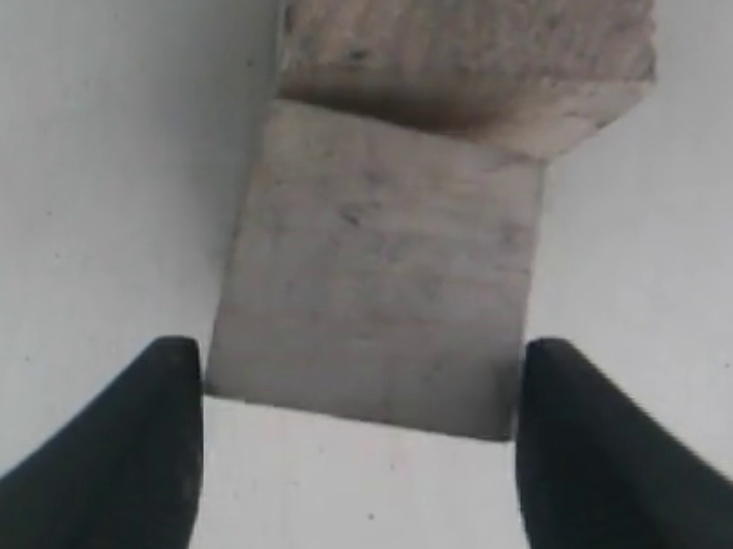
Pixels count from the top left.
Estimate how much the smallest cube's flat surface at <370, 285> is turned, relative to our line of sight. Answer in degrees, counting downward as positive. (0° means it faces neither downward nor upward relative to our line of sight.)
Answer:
-4
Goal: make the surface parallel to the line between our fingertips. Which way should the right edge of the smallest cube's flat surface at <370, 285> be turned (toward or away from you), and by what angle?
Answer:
Turn it 6 degrees toward me.
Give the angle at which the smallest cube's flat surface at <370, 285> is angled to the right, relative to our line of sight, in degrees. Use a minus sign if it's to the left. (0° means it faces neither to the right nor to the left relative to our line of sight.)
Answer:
9
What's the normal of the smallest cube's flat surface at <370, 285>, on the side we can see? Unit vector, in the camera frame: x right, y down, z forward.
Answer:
[0.15, -0.08, -0.99]
